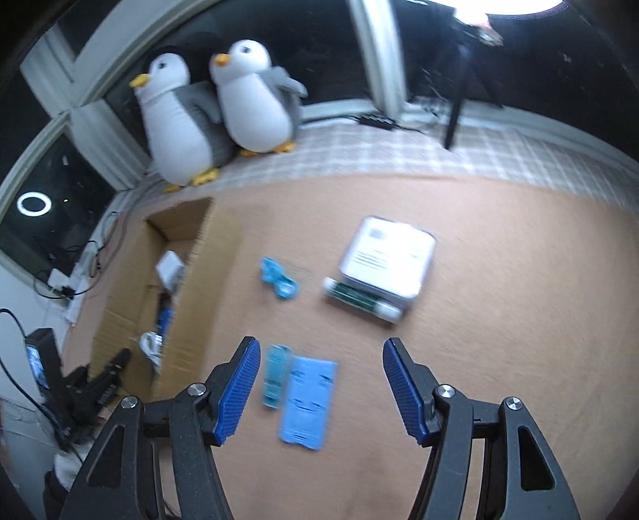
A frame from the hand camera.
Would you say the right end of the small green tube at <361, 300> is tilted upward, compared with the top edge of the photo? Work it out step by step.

Ends: right <400, 317>; left <322, 283>
Result: no

